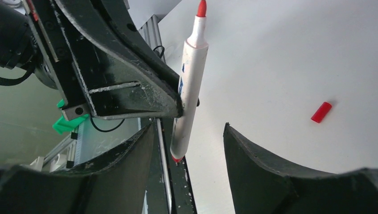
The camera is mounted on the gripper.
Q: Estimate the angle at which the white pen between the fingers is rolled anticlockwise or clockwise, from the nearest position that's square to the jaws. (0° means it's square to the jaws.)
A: 8 degrees clockwise.
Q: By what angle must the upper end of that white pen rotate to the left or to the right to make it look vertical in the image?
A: Turn it 9 degrees to the left.
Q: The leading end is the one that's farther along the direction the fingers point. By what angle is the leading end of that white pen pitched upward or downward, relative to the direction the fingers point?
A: 73 degrees upward.
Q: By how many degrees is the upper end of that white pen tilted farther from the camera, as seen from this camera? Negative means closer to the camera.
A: -32
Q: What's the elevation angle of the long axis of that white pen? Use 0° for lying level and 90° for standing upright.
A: 36 degrees.
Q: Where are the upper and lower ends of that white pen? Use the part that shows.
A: 203,0 and 177,162
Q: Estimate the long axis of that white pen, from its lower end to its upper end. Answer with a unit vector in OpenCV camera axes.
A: (0.14, -0.82, -0.55)
